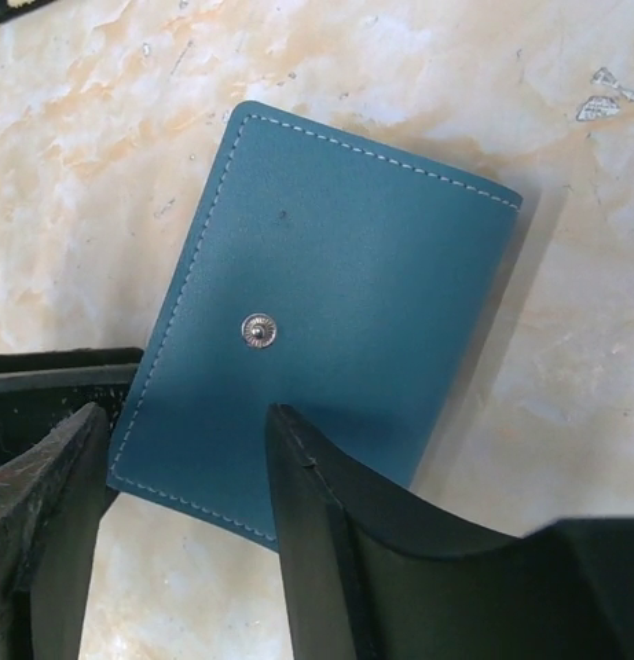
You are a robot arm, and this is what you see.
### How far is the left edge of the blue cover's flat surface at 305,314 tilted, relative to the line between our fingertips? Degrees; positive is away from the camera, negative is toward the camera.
13

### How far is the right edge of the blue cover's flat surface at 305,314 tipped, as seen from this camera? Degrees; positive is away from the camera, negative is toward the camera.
-3

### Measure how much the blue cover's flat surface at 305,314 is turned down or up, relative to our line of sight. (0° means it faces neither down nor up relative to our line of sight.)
Down by 3°.

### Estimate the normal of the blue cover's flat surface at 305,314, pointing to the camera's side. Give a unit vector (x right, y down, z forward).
[-0.03, 0.08, -1.00]

